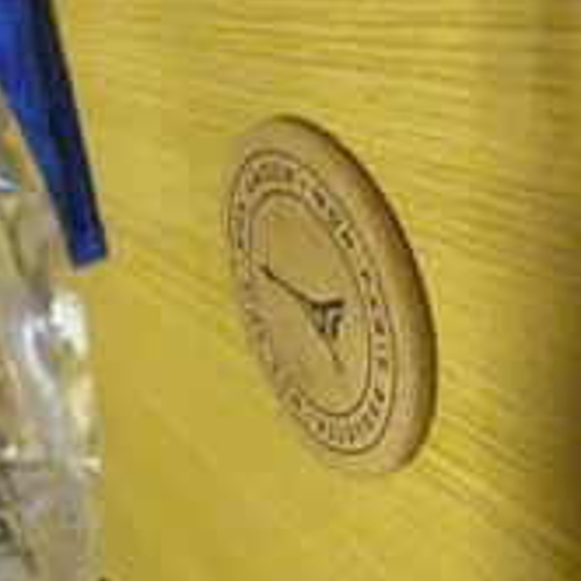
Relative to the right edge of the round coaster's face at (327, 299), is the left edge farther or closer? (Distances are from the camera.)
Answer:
farther
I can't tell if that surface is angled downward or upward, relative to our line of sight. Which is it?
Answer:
down
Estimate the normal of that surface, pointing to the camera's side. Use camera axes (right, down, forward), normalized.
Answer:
x=-0.85, y=0.31, z=-0.42
